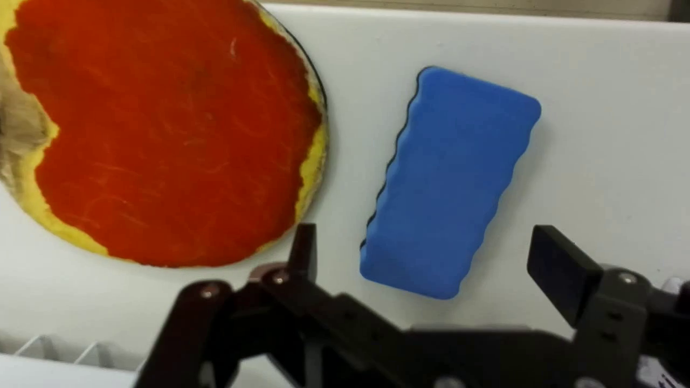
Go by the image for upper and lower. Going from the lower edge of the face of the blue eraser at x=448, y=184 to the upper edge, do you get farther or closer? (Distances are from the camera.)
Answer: closer
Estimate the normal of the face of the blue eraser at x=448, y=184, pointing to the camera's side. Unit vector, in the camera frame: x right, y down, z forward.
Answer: x=-0.09, y=0.39, z=-0.91
